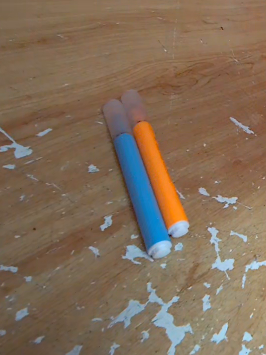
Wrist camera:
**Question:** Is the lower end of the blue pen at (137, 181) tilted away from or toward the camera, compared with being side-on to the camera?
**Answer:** toward the camera

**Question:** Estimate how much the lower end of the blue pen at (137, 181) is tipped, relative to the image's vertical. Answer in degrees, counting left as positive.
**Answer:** -19

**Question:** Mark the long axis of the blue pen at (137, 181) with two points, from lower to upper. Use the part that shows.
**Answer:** (162, 257) and (109, 100)

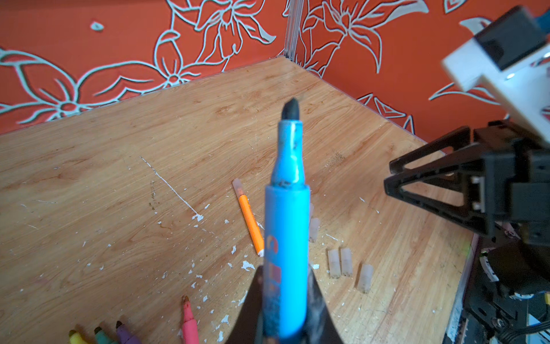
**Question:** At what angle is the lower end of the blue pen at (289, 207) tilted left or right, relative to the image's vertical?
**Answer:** right by 1 degree

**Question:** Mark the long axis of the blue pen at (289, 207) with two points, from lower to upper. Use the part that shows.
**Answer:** (291, 343) and (288, 98)

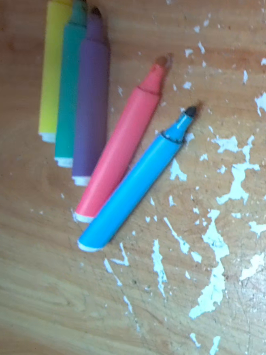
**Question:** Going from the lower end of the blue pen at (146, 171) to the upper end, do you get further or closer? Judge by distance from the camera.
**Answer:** closer

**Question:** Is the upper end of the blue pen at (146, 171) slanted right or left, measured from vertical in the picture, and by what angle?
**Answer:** right by 38 degrees

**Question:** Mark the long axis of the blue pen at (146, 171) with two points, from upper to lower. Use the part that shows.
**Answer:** (196, 107) and (85, 251)

